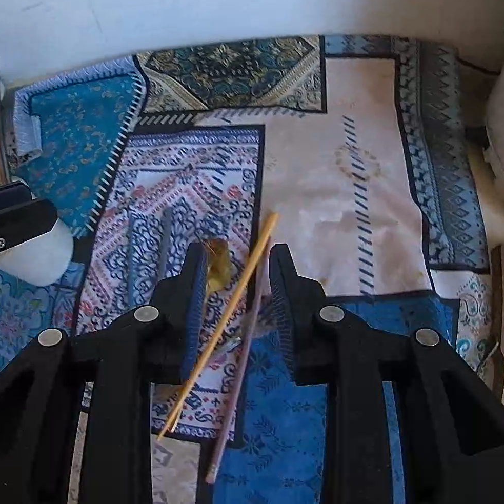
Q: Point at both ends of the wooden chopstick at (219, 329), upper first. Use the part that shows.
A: (275, 212) and (158, 439)
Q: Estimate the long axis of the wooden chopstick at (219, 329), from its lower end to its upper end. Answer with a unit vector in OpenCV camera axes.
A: (0.42, -0.88, 0.23)
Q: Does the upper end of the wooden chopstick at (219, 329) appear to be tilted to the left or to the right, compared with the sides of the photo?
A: right
